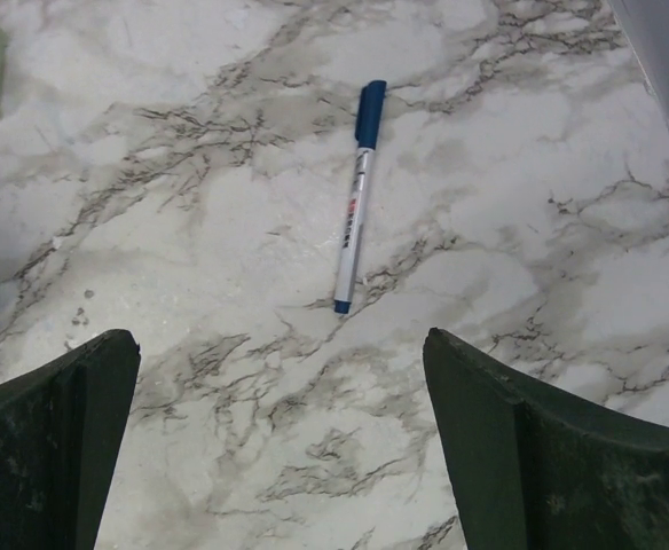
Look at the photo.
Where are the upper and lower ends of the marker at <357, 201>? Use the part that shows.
<374, 79> and <341, 313>
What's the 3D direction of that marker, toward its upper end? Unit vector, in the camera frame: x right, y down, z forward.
(0.14, -0.99, 0.00)
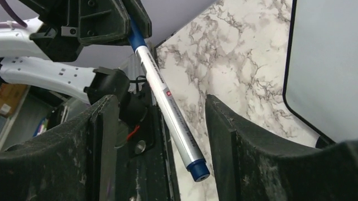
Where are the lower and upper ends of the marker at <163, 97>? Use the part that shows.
<202, 180> and <127, 19>
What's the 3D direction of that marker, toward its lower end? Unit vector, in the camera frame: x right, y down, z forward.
(0.38, 0.74, -0.55)
